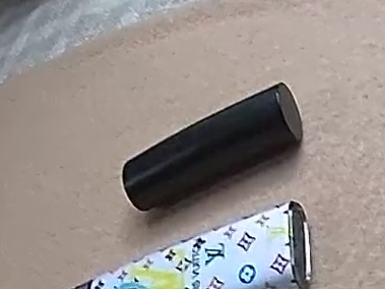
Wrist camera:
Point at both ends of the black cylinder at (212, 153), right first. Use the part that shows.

(300, 113) and (127, 198)

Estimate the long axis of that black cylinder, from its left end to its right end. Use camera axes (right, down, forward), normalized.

x=0.83, y=-0.37, z=-0.41

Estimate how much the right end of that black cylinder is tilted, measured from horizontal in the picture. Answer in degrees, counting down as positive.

-26

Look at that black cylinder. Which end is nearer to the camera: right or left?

the right end

